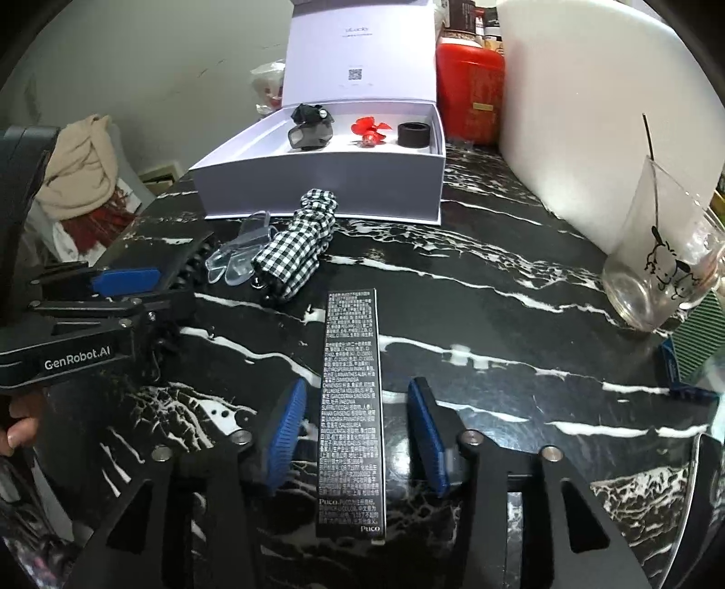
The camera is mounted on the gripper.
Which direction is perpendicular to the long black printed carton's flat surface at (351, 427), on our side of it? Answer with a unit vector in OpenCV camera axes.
[-0.07, -0.65, -0.76]
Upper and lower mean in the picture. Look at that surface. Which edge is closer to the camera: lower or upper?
Lower.
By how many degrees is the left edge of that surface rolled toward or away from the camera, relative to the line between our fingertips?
Away by 5 deg.
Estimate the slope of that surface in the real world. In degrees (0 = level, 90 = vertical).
1 deg.
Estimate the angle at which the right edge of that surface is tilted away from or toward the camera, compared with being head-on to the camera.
Toward by 6 deg.
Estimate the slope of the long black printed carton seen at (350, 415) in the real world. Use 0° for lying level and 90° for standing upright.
0 deg.
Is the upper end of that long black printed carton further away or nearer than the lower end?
Further away.
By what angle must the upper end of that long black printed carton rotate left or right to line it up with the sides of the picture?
Turn it left by 1 deg.
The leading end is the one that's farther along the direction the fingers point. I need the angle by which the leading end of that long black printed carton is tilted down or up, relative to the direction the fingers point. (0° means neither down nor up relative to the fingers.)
Up by 38 deg.
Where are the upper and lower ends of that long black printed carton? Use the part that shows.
(352, 289) and (349, 539)
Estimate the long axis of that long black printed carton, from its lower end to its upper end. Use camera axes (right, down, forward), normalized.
[-0.01, -0.76, 0.65]
